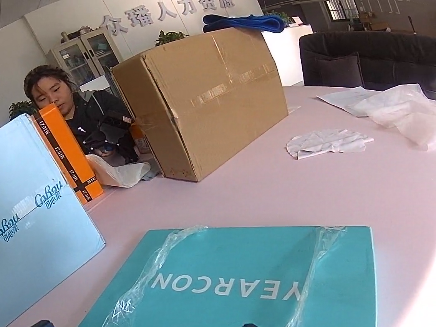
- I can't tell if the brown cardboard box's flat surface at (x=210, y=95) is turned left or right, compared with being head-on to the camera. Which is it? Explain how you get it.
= Normal (right, down, forward): [0.72, 0.04, -0.69]
Result: right
